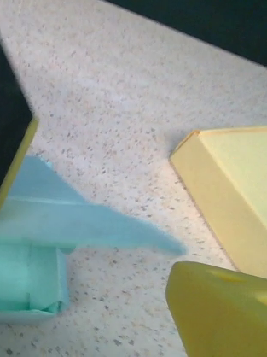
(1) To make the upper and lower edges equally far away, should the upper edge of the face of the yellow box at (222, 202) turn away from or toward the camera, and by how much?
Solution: turn it away from the camera by 6°
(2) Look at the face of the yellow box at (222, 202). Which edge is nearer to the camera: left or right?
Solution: the right edge
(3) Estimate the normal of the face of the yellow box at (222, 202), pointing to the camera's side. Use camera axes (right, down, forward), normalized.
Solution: x=-0.76, y=0.04, z=-0.65
